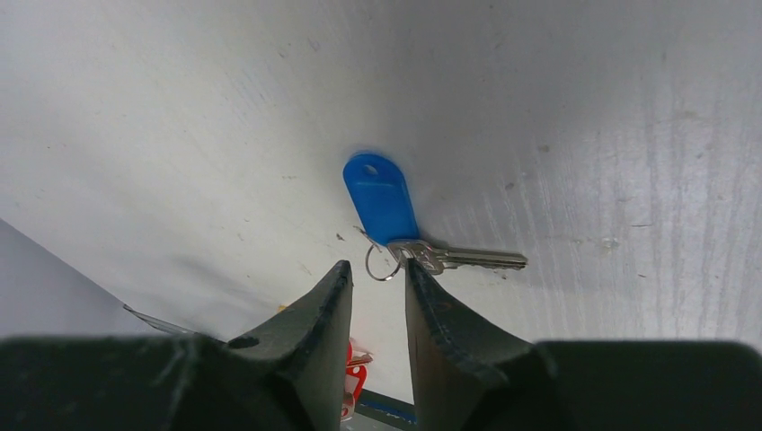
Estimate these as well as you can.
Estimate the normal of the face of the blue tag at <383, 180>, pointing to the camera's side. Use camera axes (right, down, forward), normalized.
(-0.41, 0.63, -0.65)
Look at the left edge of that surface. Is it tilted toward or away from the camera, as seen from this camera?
Away
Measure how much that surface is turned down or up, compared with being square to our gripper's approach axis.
Up by 6 degrees
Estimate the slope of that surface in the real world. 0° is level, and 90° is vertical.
7 degrees
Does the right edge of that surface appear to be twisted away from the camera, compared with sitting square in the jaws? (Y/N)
N
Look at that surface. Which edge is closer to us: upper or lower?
Upper
